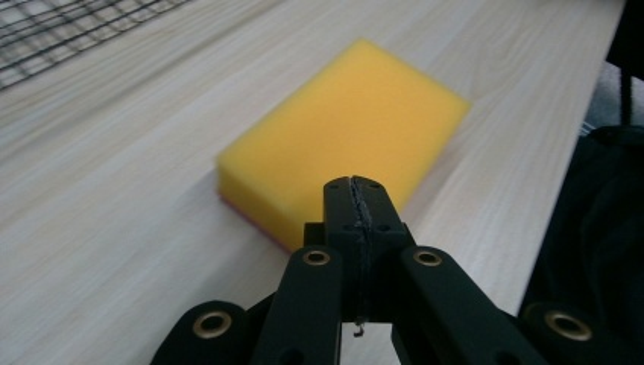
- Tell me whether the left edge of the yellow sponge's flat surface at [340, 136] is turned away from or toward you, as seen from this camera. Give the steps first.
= Normal (right, down, forward): x=0.17, y=-0.46, z=-0.87
Result: Toward
